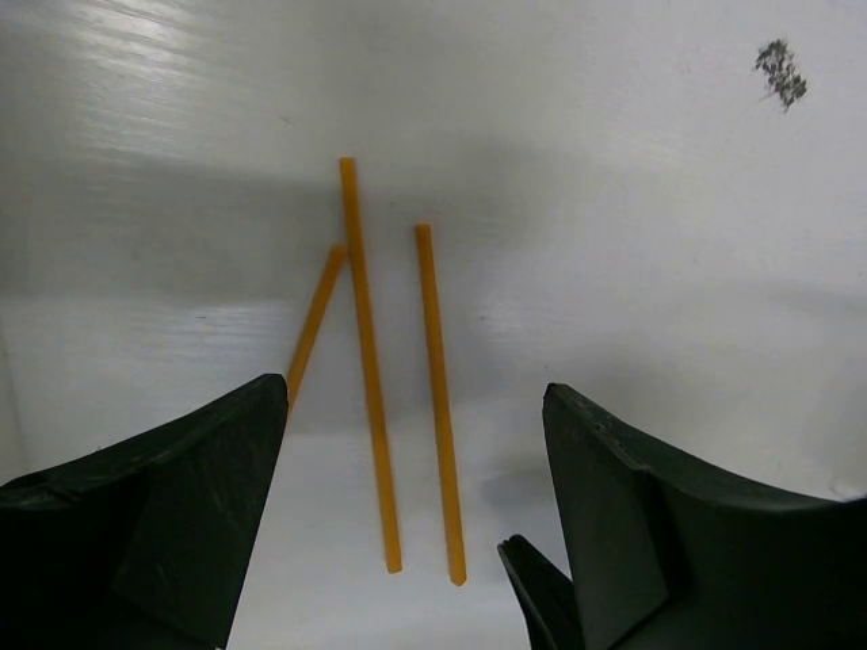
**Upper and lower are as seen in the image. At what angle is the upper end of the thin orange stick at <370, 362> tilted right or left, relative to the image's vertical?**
7° left

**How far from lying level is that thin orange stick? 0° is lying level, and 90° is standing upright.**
0°

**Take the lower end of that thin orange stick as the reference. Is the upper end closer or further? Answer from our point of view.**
closer

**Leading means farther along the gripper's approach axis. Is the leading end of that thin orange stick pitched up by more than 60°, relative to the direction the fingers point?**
yep

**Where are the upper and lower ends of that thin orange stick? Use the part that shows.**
<345, 158> and <397, 572>

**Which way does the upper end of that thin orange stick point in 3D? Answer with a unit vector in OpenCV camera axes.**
x=-0.04, y=-0.87, z=-0.49

